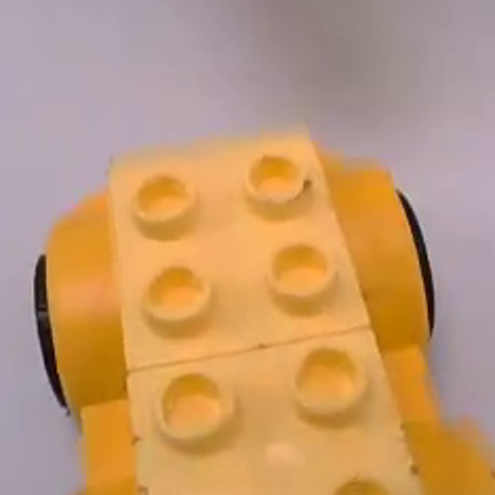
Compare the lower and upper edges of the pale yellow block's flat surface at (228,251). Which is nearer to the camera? lower
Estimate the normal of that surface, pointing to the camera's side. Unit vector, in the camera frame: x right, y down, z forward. x=-0.08, y=-0.57, z=-0.82
